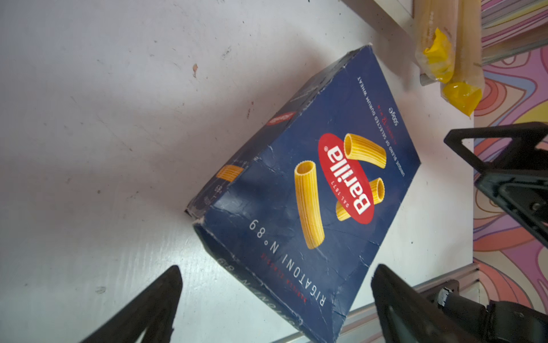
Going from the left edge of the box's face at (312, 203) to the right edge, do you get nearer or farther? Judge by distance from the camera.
Farther.
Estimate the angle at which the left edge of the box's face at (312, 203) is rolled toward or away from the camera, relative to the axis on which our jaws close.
30 deg toward.
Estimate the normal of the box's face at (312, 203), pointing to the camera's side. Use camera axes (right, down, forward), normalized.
x=0.50, y=0.02, z=-0.87
